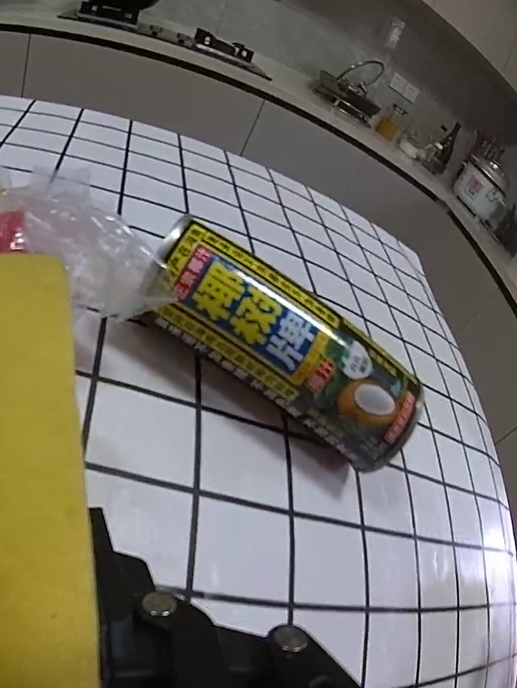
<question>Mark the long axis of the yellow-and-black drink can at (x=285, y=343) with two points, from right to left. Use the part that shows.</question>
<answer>(x=404, y=444) and (x=154, y=256)</answer>
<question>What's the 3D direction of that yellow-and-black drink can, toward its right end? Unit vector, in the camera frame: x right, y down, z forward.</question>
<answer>[0.82, 0.56, 0.14]</answer>
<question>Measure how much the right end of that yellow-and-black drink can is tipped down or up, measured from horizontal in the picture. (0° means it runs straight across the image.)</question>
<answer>37 degrees down</answer>
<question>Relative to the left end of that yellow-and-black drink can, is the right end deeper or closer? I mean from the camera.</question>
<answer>deeper</answer>
